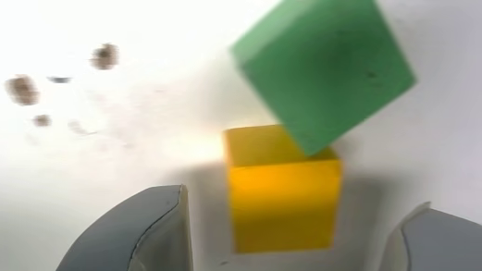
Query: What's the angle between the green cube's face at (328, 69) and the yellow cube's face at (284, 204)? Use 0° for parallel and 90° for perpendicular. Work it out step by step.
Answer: Normal (right, down, forward): x=0.05, y=0.33, z=-0.94
Other normal: x=0.09, y=0.34, z=-0.94
Result: 2°
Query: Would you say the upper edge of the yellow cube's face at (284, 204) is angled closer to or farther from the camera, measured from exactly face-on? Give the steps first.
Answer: Normal (right, down, forward): x=0.09, y=0.34, z=-0.94
Result: Closer to the camera
